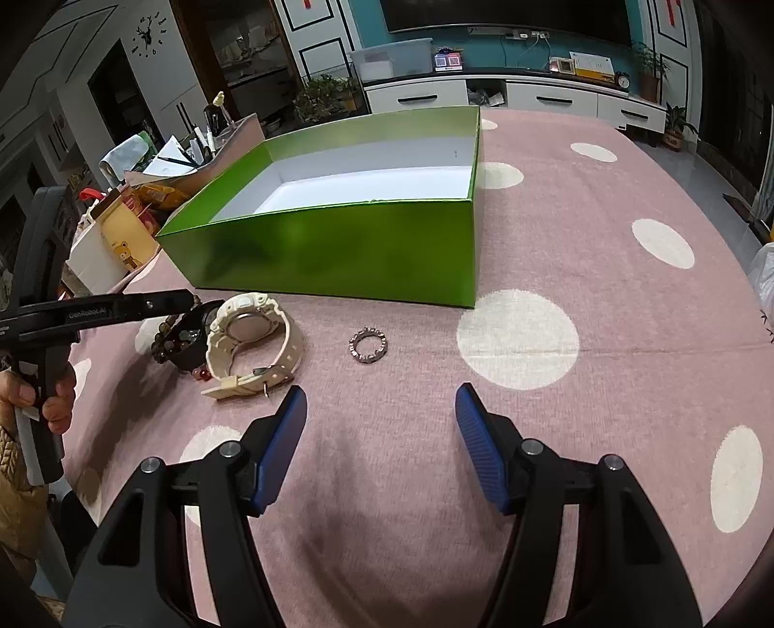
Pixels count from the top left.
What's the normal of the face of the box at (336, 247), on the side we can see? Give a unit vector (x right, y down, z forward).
x=-0.27, y=0.79, z=-0.55
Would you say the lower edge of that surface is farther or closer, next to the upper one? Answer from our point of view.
farther
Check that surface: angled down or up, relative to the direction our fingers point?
down
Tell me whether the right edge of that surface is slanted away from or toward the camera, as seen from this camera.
toward
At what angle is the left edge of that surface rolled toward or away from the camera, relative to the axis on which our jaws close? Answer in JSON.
{"direction": "away", "degrees": 16}
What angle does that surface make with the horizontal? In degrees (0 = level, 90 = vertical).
90°
